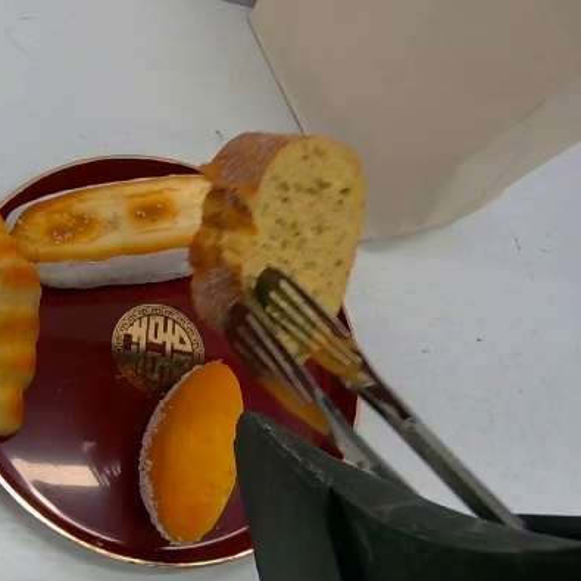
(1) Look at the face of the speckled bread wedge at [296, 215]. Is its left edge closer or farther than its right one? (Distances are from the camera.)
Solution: closer
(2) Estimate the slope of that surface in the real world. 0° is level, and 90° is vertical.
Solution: 30 degrees
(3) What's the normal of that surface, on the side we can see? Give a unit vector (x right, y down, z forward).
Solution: x=0.64, y=0.07, z=-0.77
